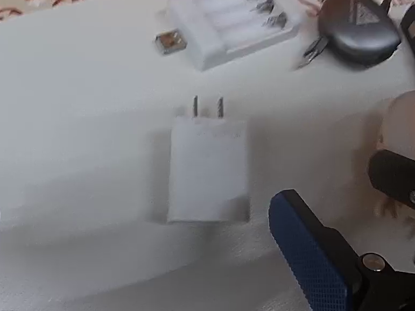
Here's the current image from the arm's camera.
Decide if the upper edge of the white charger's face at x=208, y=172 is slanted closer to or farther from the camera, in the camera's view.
farther
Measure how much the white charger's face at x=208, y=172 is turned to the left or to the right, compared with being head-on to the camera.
right by 10°
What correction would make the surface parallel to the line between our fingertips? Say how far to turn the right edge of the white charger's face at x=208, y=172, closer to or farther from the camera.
turn it farther from the camera by 4°
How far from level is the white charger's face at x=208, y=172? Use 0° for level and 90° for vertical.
4°
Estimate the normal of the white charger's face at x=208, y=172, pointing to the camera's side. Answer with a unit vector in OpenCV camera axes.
[0.16, -0.26, -0.95]
